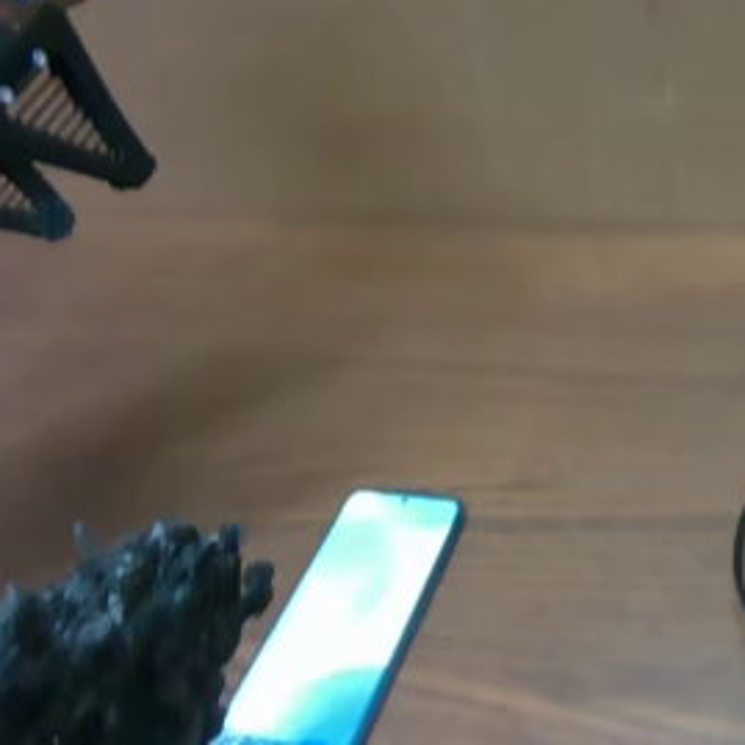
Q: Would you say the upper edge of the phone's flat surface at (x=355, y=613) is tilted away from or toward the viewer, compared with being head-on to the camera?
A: Away.
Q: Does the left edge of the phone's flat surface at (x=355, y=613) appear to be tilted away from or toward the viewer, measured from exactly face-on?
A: Away.
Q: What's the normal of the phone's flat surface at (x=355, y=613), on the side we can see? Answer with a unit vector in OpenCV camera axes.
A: [-0.33, -0.70, -0.63]
